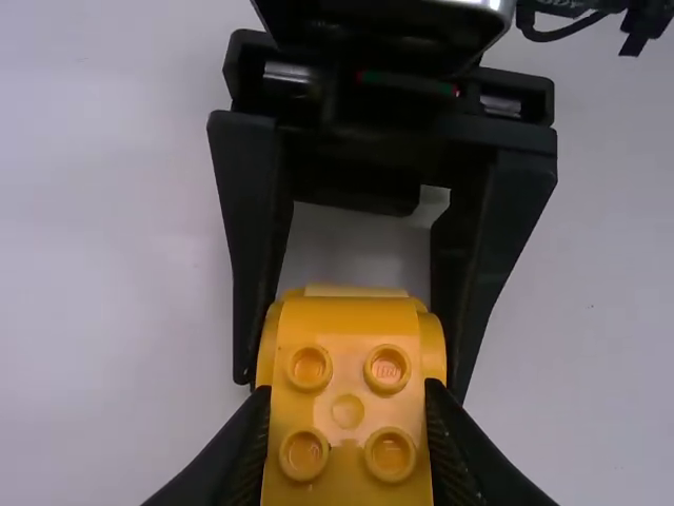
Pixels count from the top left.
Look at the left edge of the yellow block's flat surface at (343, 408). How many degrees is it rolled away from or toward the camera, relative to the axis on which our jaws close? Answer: Toward by 1 degree.
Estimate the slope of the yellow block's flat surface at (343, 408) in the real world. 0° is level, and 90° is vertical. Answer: 3 degrees.
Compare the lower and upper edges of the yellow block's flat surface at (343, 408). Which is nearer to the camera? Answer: Lower.
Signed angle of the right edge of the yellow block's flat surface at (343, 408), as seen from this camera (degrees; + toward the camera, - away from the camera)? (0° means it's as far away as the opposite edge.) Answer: -1
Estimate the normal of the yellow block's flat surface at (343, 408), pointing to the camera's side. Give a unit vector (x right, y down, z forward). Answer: [0.00, -0.51, -0.86]
